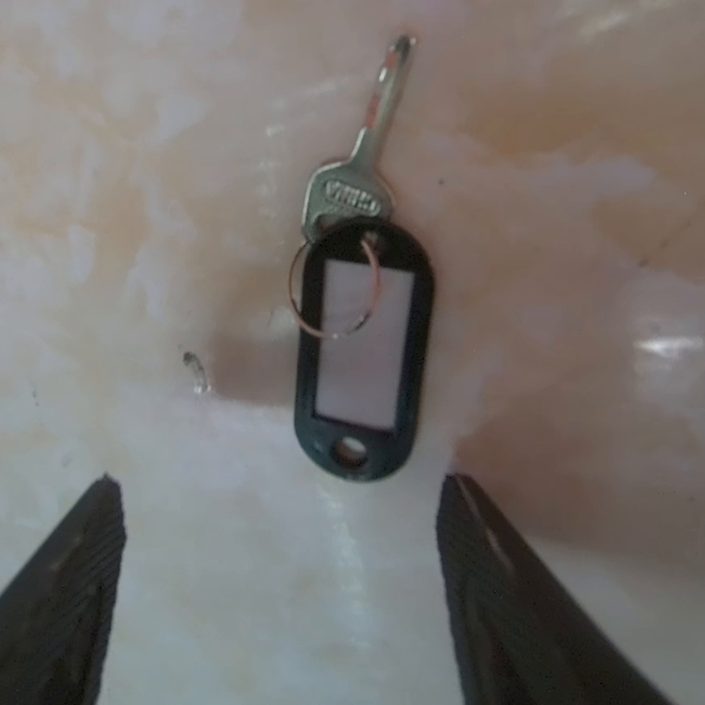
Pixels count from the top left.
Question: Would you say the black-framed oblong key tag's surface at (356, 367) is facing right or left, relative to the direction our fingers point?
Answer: left

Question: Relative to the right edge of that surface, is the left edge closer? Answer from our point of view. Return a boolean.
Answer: false

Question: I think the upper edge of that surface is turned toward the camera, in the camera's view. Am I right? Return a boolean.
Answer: true

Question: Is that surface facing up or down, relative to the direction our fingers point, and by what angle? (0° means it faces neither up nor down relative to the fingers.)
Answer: up by 10°

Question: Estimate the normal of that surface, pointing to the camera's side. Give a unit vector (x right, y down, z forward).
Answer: x=-0.18, y=0.50, z=-0.85

